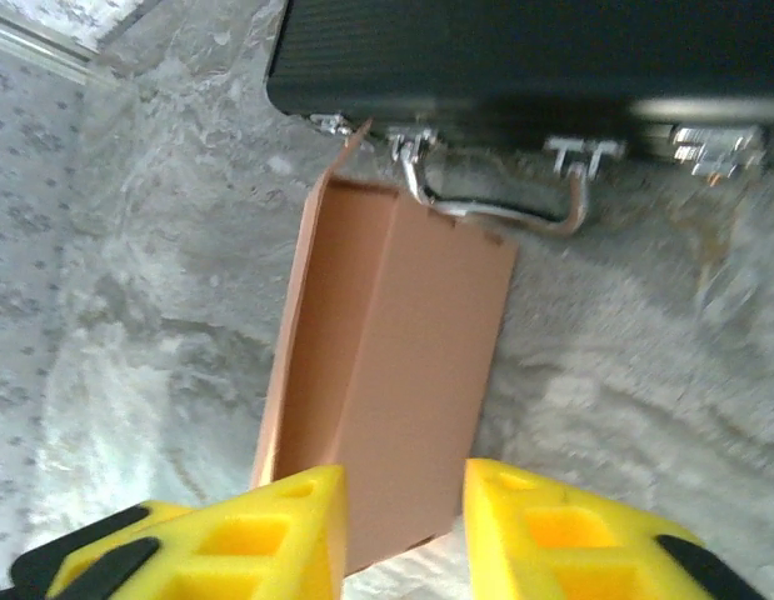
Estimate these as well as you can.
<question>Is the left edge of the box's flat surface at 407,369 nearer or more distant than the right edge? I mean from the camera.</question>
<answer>Nearer</answer>
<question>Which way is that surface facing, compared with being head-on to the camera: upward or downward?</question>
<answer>Downward</answer>
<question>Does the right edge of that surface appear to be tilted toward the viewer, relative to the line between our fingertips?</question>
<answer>No</answer>
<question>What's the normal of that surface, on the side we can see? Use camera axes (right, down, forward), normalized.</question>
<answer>(0.73, 0.20, -0.65)</answer>
